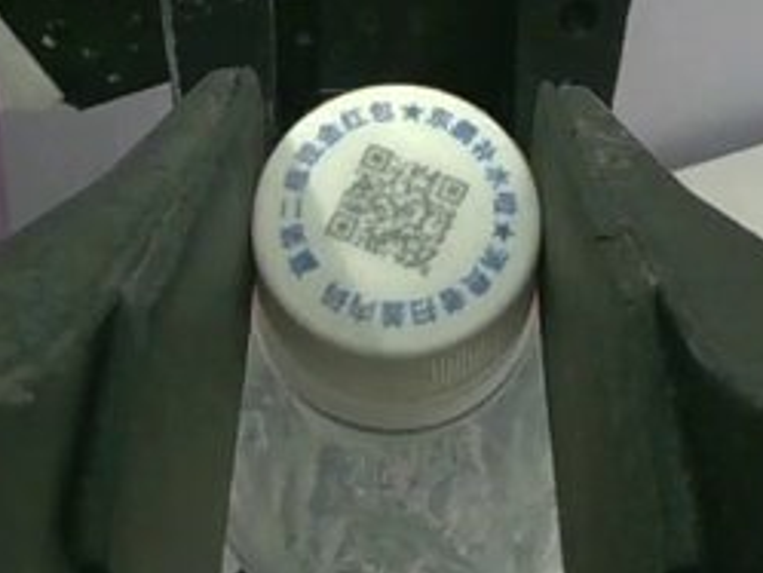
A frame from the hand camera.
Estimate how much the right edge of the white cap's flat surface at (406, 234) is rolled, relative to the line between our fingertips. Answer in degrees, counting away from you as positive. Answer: -2
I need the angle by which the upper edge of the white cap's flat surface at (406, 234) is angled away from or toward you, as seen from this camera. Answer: 18 degrees away from me.
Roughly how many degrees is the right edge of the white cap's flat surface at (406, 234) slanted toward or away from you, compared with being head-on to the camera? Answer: 2 degrees toward me.
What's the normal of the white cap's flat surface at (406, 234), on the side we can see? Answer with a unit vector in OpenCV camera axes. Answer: (-0.05, -0.28, -0.96)
